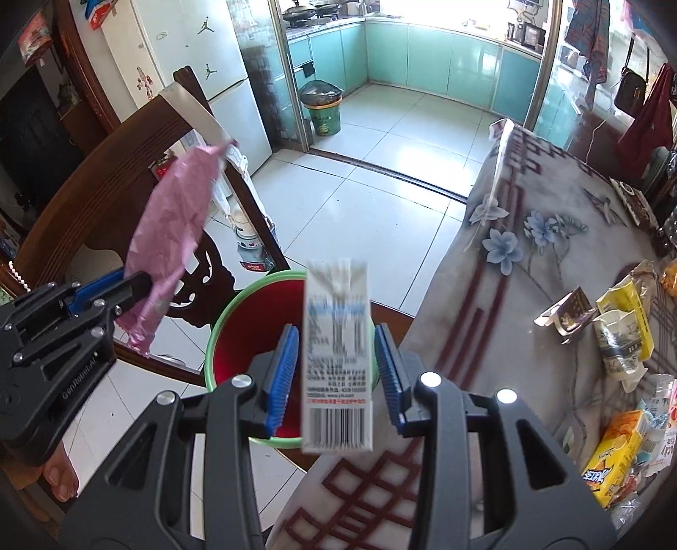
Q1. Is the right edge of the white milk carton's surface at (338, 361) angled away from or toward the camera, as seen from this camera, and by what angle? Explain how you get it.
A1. Normal (right, down, forward): [-0.05, -0.33, -0.94]
Result: toward the camera by 3 degrees

